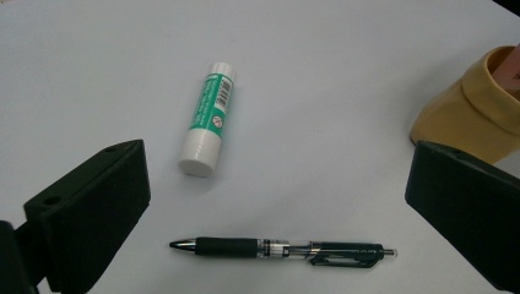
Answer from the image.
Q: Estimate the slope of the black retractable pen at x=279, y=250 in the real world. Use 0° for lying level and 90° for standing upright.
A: 1°
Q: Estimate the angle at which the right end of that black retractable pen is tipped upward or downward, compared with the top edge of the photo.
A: 4° down
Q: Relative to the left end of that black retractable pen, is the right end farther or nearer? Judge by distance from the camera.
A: farther
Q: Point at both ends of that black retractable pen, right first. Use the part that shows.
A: x=397, y=257 and x=170, y=243
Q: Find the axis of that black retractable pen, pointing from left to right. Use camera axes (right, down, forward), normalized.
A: [0.99, 0.11, 0.13]
